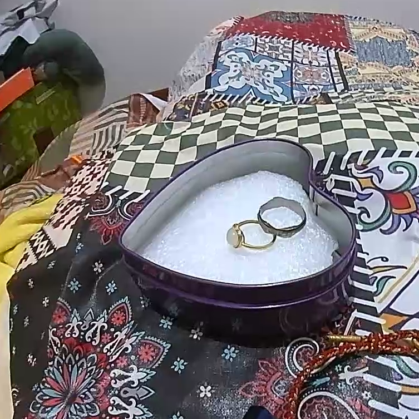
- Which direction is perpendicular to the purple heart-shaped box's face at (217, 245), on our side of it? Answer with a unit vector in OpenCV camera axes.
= [-0.06, -0.80, -0.59]
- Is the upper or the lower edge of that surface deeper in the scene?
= upper
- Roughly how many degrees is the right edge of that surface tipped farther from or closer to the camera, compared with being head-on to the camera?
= closer by 5 degrees
